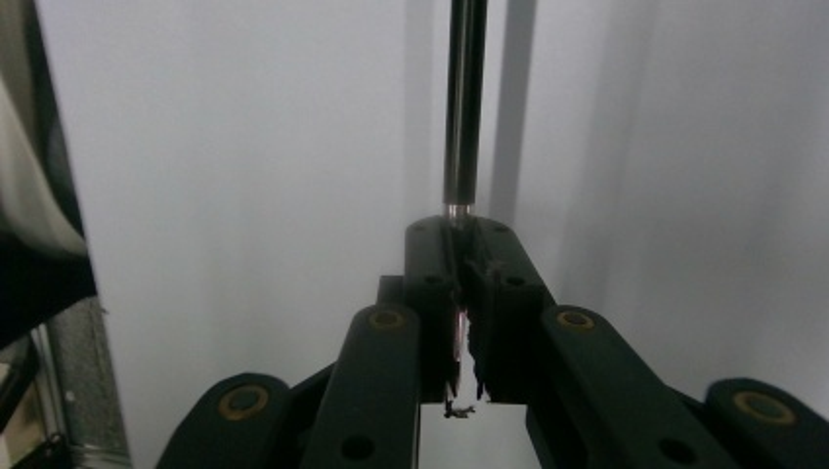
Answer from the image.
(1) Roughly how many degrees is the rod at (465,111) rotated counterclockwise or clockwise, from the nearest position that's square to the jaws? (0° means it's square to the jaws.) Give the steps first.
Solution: Ends: upper (471,0); lower (459,208)
Axis, lower to upper (right, down, forward): x=0.03, y=-0.96, z=-0.29
Fingers: x=-0.01, y=-0.31, z=0.95
Result: 1° CW
